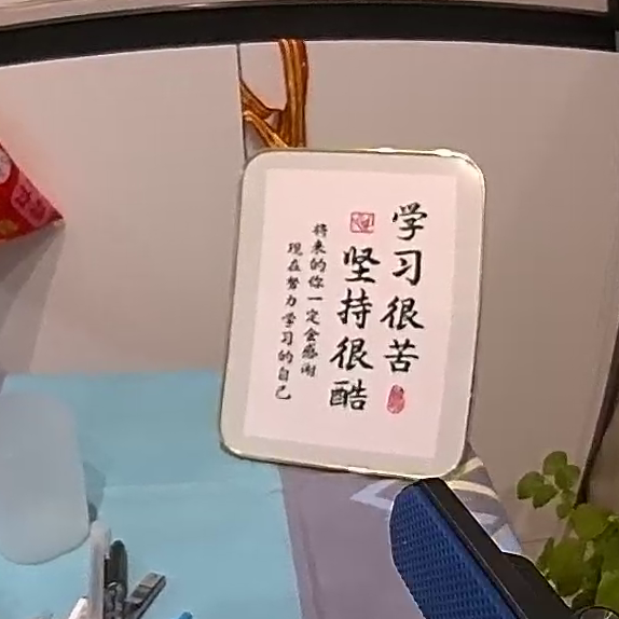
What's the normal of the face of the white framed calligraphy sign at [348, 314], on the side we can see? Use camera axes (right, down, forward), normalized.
(-0.16, -0.06, -0.99)
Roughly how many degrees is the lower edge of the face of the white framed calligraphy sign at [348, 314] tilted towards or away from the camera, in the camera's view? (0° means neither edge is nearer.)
3° towards the camera
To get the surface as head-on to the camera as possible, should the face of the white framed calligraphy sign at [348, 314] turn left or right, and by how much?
Turn it 6° right
